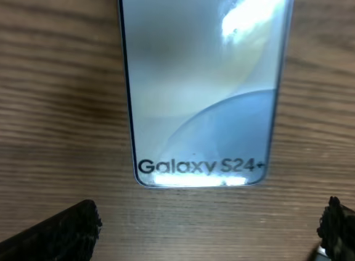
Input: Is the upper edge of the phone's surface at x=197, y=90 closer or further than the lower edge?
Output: Closer
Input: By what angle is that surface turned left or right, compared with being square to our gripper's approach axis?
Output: 6° right
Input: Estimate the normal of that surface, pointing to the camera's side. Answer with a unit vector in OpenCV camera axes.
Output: (-0.05, 0.35, -0.94)
